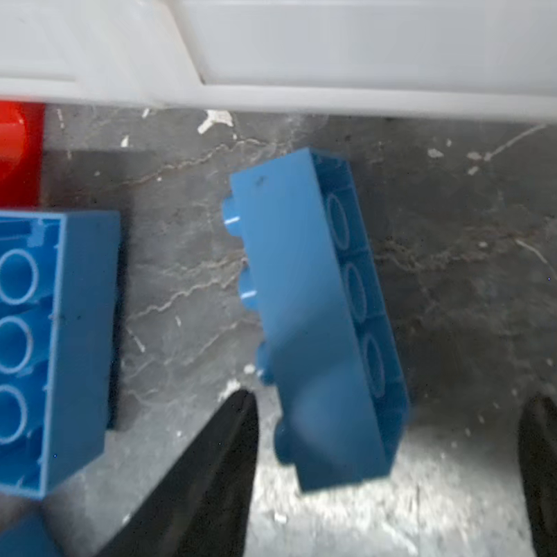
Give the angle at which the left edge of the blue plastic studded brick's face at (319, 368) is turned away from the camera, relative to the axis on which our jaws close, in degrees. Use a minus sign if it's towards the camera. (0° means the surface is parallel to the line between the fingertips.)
9

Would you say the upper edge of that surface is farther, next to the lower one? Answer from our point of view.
no

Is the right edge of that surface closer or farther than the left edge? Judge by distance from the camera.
closer

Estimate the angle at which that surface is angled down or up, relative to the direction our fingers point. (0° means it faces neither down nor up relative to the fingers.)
up by 32°

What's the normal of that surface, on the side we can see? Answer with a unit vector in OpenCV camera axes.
(-0.37, 0.15, -0.92)

